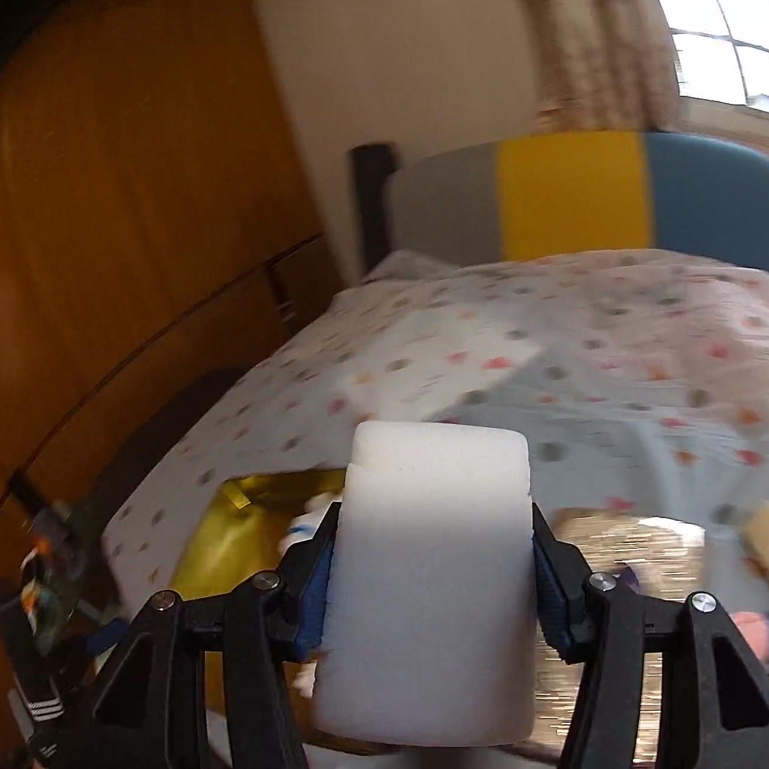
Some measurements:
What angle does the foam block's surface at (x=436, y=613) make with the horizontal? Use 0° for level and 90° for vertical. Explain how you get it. Normal (right, down, forward): x=-0.01, y=-0.66, z=-0.75
Up: x=-0.31, y=-0.80, z=-0.51
Result: 24 degrees
